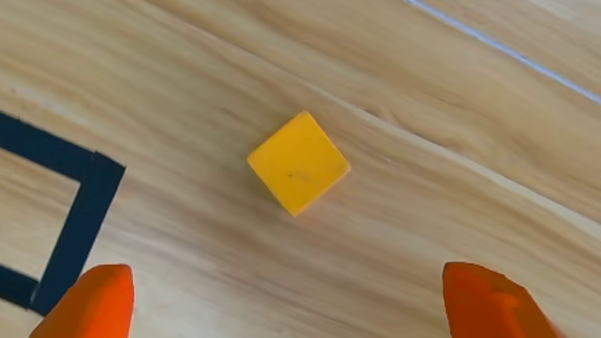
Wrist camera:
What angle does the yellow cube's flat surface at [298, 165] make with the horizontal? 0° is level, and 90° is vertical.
1 deg
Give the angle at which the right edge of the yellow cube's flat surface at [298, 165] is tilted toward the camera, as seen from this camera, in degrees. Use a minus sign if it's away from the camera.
-8
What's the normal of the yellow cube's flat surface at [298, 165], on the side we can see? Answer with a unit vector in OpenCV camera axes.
x=0.14, y=-0.01, z=-0.99
